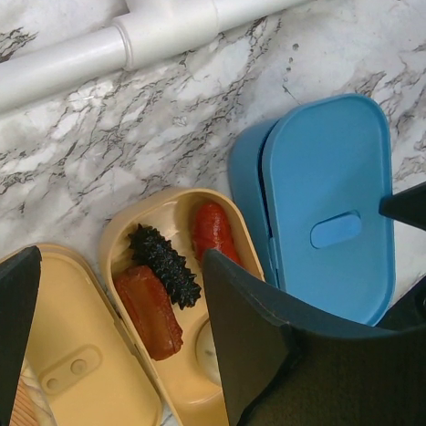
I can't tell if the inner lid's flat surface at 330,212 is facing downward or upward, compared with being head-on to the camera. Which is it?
downward
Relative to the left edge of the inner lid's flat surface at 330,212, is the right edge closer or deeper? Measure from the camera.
deeper
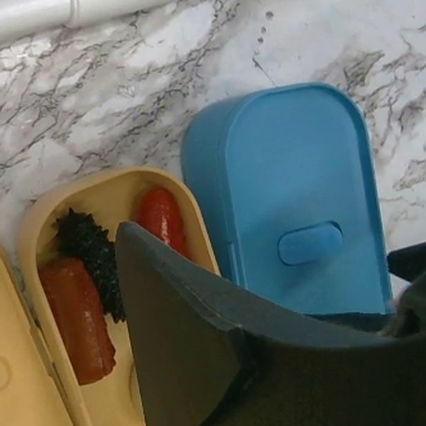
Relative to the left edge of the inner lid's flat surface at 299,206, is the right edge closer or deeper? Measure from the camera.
deeper
